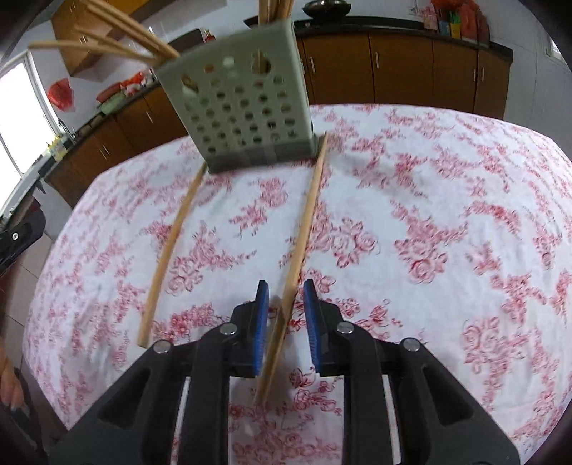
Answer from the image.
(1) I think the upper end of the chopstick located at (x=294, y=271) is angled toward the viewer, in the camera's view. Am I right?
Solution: Nope
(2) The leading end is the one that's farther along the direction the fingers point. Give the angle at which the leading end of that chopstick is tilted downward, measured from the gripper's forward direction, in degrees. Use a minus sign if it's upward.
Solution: -41
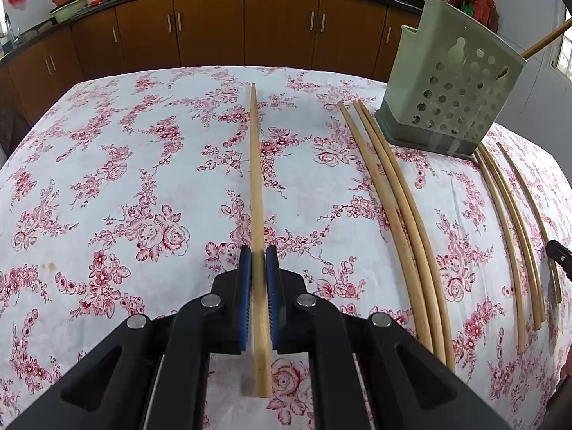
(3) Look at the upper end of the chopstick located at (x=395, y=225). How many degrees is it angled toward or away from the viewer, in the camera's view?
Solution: Away by 32 deg
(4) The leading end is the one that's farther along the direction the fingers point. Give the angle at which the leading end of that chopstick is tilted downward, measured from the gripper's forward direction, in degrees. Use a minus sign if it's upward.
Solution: -36
